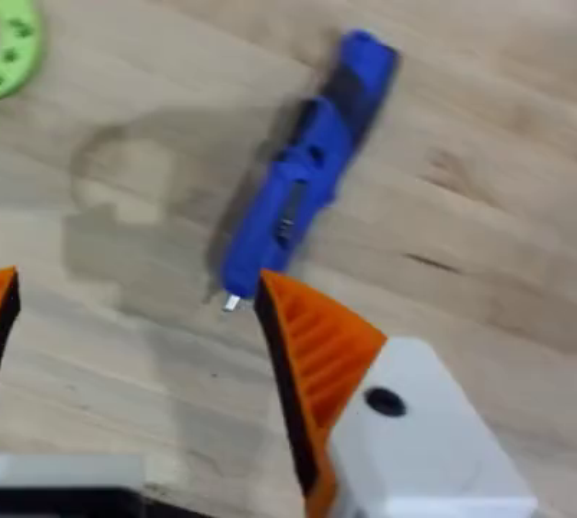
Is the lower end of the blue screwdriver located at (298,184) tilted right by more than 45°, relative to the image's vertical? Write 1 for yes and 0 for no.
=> 0
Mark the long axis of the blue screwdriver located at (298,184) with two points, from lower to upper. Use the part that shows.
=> (223,308) and (384,40)
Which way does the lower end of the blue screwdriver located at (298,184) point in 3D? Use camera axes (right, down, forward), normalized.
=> x=-0.51, y=0.86, z=0.00
